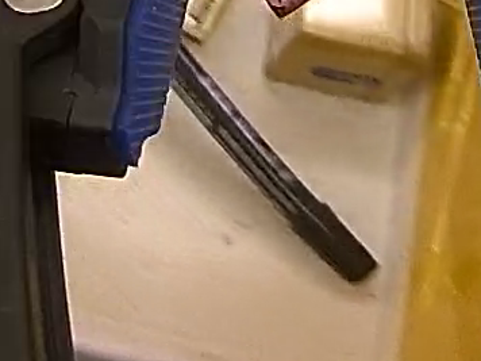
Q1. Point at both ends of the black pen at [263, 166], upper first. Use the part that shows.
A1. [164, 46] and [369, 277]

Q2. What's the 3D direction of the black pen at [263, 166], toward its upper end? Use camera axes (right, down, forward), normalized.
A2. x=-0.62, y=-0.77, z=-0.16

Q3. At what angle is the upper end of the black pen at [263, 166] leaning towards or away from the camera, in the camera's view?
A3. towards by 9 degrees

